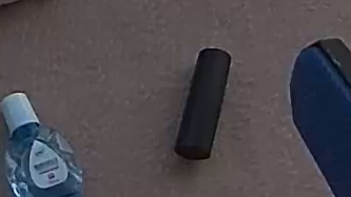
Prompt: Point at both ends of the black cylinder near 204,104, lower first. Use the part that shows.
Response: 190,159 and 216,48

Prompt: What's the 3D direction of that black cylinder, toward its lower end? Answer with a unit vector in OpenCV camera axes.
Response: [-0.22, 0.90, -0.39]

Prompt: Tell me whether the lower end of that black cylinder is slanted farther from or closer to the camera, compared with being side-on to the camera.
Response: Closer.

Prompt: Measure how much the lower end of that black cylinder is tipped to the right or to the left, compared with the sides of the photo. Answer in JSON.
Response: {"direction": "left", "degrees": 13}

